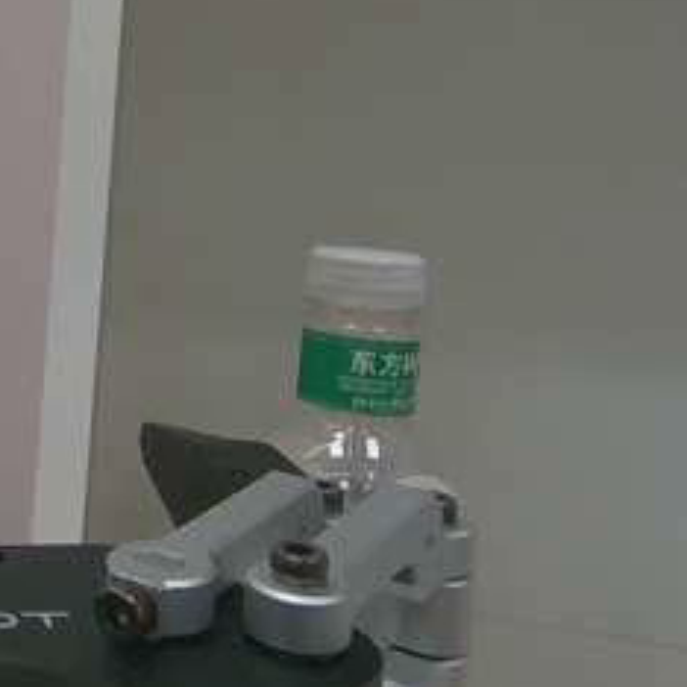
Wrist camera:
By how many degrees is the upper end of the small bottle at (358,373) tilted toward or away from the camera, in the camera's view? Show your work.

Ends: upper (367,248); lower (349,501)
Axis, lower to upper (right, down, forward): [0.09, -0.99, -0.11]
Result: toward the camera by 8°

